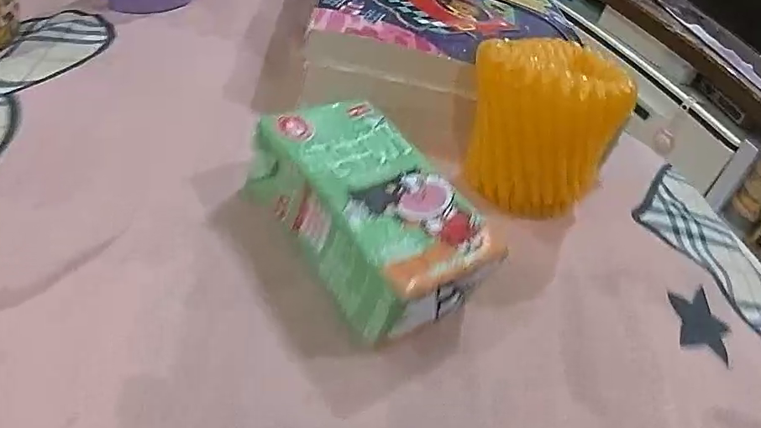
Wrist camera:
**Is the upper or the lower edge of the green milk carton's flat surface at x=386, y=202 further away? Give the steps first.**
Normal (right, down, forward): (0.28, -0.67, -0.69)
Result: the upper edge

